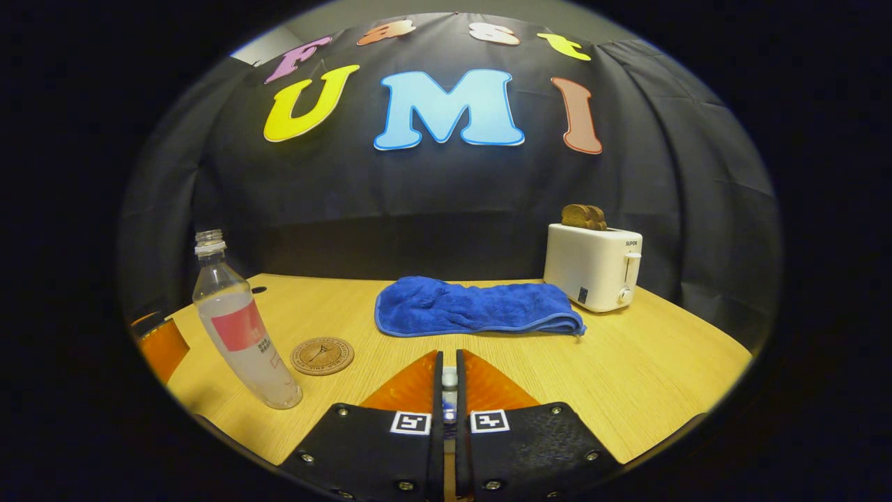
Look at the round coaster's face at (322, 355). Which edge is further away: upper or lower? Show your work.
Normal (right, down, forward): x=-0.01, y=-0.97, z=-0.23
Result: Upper
